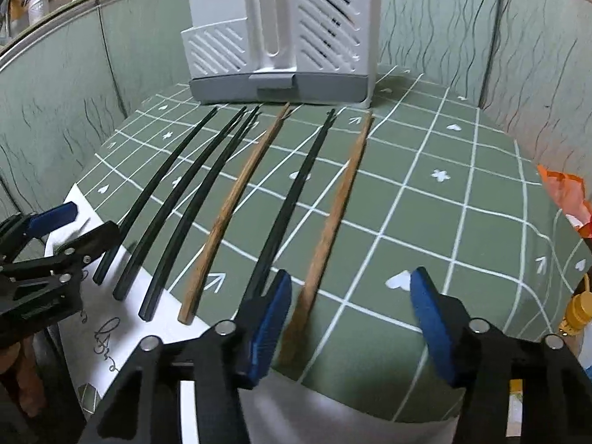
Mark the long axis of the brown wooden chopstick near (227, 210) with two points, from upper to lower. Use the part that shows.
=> (288, 103) and (181, 322)
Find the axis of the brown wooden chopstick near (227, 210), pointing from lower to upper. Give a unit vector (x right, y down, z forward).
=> [0.23, -0.77, 0.59]
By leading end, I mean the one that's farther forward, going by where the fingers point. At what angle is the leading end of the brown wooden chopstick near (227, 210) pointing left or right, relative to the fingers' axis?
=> 7 deg right
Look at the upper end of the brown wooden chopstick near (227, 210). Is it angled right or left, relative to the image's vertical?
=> right
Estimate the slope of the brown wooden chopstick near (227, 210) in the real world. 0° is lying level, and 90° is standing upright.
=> 2 deg
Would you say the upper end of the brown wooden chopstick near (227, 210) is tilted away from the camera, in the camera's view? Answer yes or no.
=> yes
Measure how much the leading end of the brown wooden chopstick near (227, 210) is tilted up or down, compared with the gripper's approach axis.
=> 34 deg up
